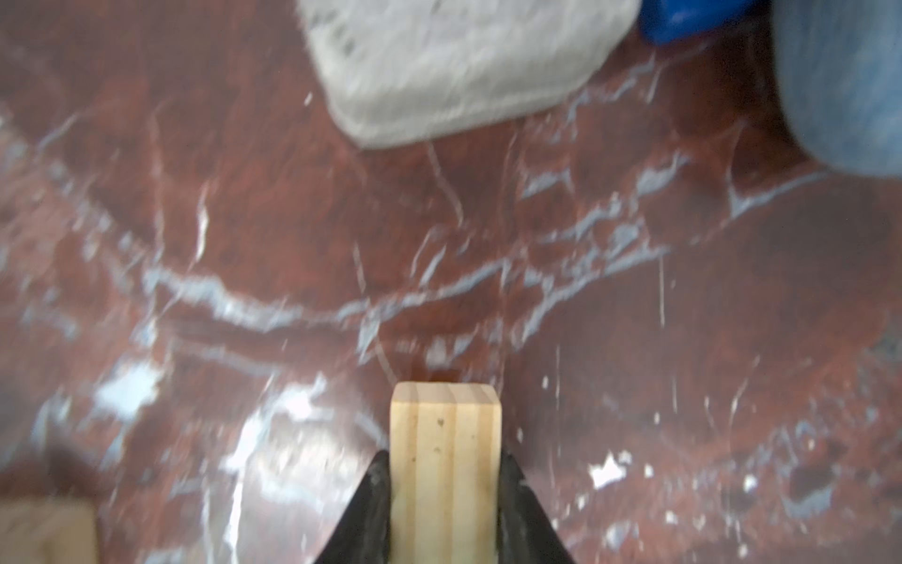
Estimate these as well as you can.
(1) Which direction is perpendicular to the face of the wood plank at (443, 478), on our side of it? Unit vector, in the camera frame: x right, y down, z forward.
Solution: [0.06, -0.01, -1.00]
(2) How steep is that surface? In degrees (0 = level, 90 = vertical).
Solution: 8 deg
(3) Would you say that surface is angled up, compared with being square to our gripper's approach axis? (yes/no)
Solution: Yes
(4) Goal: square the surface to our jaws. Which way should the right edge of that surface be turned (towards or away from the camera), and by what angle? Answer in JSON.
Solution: {"turn": "towards", "degrees": 1}
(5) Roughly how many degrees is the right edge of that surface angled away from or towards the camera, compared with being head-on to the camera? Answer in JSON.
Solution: {"direction": "away", "degrees": 3}
